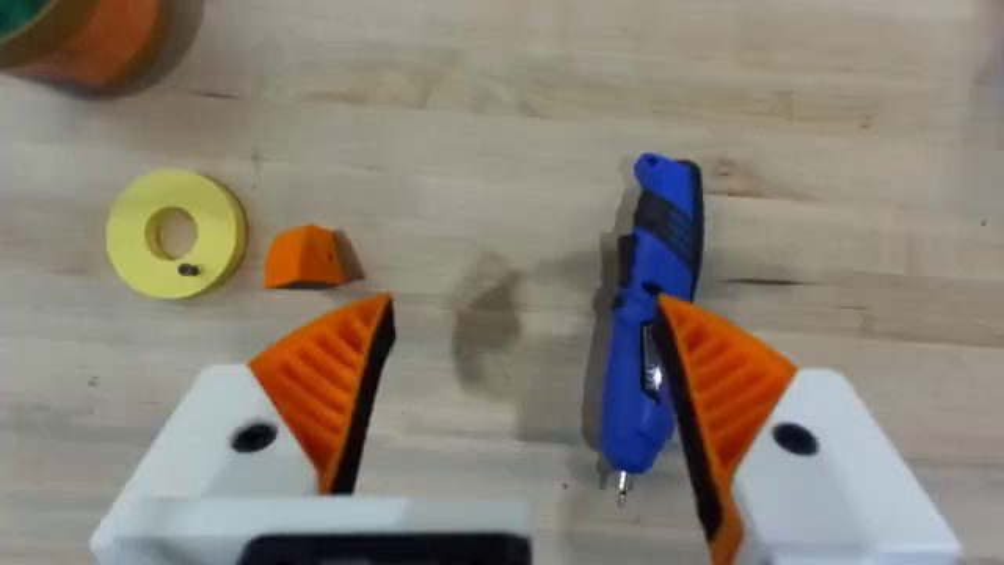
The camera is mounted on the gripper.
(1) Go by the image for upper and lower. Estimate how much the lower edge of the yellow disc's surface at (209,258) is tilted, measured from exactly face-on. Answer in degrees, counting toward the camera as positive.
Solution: 4
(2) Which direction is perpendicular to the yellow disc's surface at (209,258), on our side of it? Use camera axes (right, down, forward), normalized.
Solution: (-0.02, -0.02, -1.00)
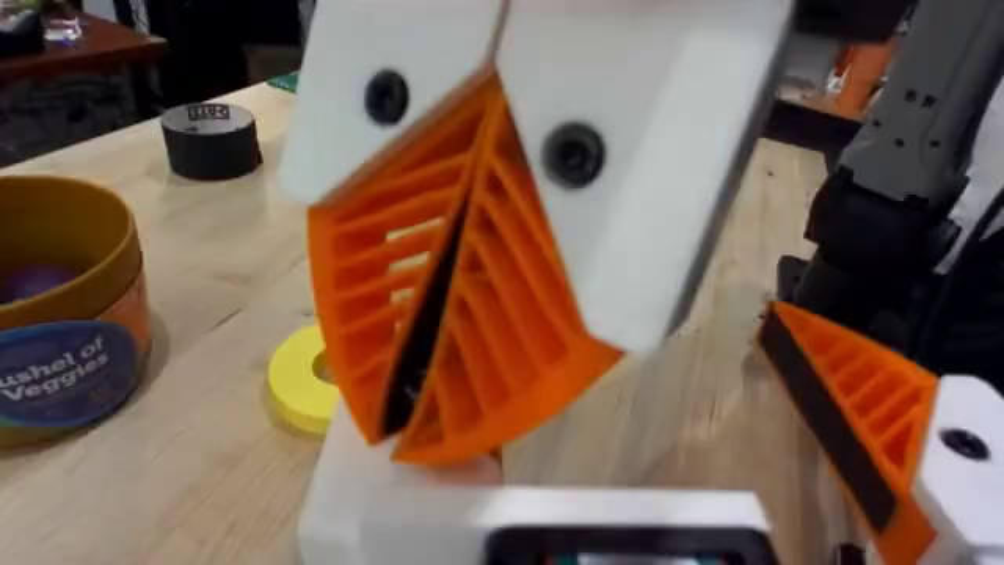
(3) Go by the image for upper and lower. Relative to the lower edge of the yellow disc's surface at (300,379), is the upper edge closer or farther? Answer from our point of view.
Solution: farther
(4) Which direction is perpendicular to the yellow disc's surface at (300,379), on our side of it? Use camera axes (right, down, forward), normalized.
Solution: (0.13, -0.80, -0.58)
